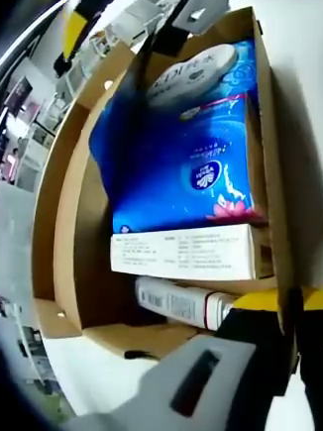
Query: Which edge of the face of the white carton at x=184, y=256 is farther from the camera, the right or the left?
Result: the left edge
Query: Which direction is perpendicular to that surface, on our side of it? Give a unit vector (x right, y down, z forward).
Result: [-0.66, -0.24, -0.71]
